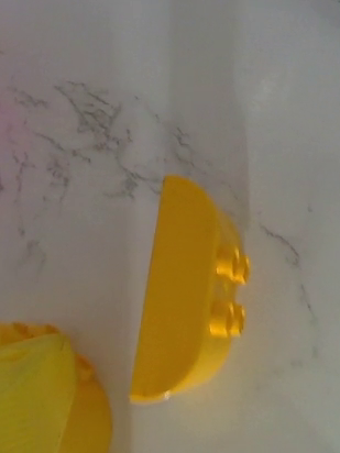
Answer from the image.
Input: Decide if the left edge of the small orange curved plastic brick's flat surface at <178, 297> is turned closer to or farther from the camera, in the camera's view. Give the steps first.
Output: Normal (right, down, forward): x=-0.39, y=-0.23, z=-0.89
Result: Farther from the camera.
